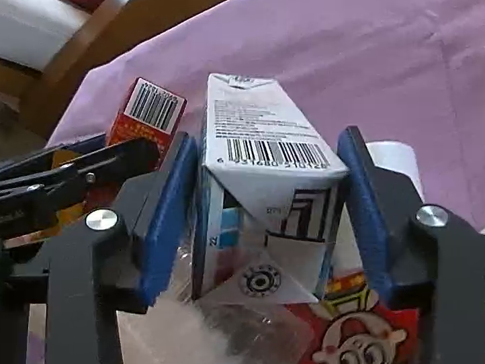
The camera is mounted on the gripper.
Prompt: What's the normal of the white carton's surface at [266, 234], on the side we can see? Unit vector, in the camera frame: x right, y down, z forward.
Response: x=0.07, y=0.40, z=-0.92

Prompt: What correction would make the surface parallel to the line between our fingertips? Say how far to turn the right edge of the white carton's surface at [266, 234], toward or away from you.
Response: turn it toward me by 8 degrees

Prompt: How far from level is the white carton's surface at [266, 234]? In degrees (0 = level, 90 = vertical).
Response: 56 degrees

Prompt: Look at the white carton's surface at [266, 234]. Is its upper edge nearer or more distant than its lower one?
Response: nearer

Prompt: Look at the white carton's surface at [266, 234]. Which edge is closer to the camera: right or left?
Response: left

